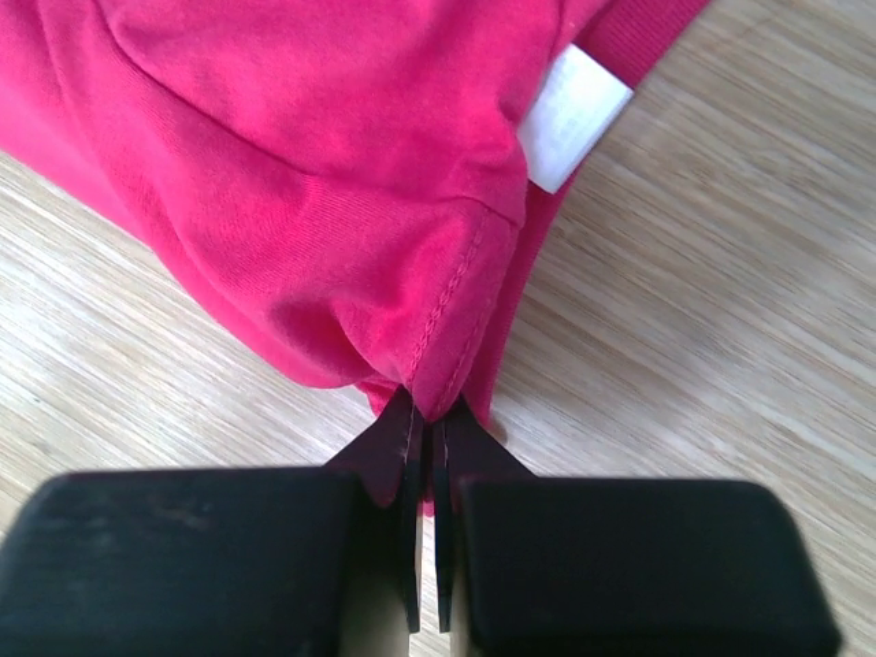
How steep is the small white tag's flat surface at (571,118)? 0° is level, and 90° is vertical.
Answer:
2°
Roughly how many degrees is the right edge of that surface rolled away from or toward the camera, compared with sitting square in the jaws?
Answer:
toward the camera by 14°
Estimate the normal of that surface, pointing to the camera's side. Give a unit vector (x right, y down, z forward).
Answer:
(-0.25, 0.38, -0.89)
